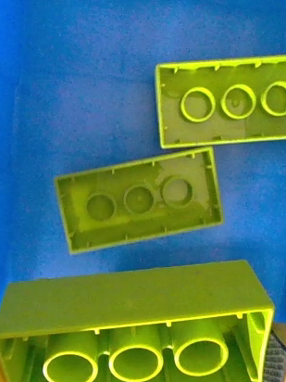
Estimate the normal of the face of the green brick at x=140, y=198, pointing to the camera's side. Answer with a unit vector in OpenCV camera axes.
x=0.07, y=0.11, z=-0.99
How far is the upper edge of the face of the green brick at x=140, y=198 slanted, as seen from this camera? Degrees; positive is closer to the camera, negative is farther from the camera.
7
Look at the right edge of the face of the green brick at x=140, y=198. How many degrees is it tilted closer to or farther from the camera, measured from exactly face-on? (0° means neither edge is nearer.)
4 deg farther from the camera.
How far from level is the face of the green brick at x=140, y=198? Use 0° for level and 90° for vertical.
2 deg.
